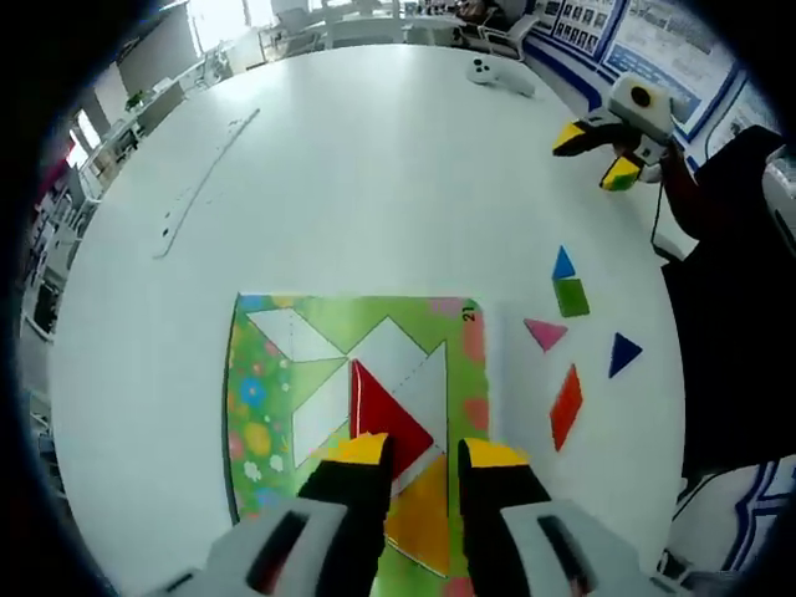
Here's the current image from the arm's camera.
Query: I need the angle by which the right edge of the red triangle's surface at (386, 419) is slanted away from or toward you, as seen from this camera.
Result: 4° toward
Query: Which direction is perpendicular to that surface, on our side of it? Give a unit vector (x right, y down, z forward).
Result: x=-0.02, y=-0.39, z=-0.92
